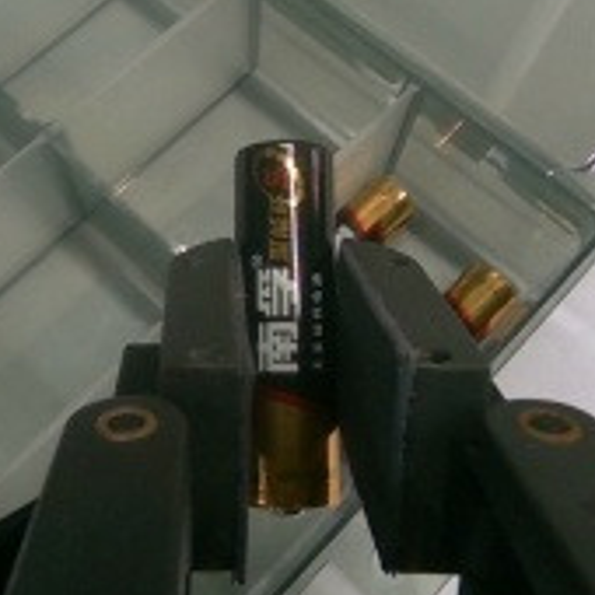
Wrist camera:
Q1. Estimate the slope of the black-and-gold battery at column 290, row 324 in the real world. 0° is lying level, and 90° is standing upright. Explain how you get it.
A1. Ends: lower column 297, row 512; upper column 282, row 141
Axis, upper to lower (right, down, forward): (0.04, 1.00, -0.05)
Up: (0.06, -0.31, -0.95)
Result: 15 degrees

